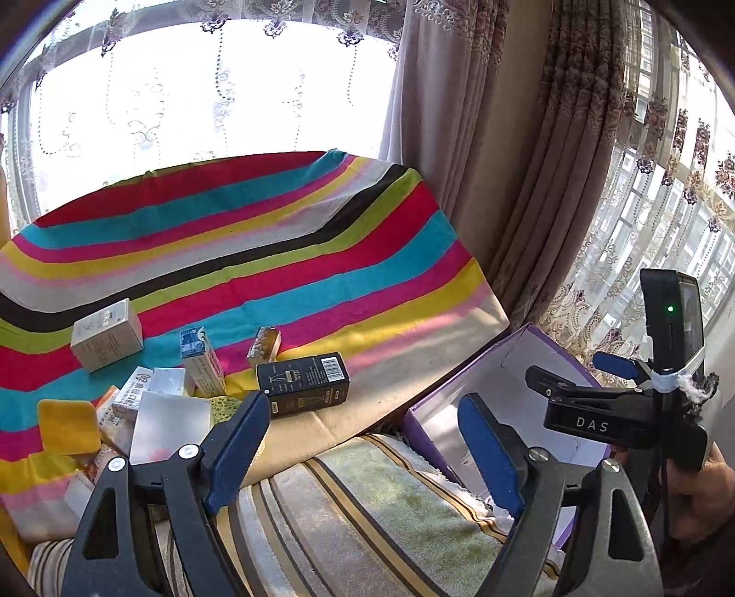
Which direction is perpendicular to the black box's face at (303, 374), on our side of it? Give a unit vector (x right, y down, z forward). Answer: (0.17, -0.78, -0.60)
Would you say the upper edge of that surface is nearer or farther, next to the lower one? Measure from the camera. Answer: Farther.
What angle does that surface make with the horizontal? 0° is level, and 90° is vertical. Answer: 1°.
